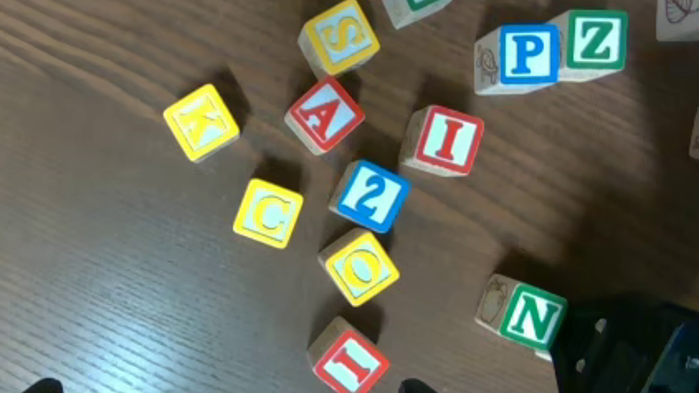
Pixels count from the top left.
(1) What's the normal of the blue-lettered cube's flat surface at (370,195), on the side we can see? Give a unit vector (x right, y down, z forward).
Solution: [0.18, 0.00, -0.98]
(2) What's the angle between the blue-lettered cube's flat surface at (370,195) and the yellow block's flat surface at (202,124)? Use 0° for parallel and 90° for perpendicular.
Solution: 2°.
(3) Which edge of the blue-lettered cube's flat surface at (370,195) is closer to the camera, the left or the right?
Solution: Left.
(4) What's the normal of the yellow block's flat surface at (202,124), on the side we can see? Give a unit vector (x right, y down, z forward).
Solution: [0.20, 0.02, -0.98]
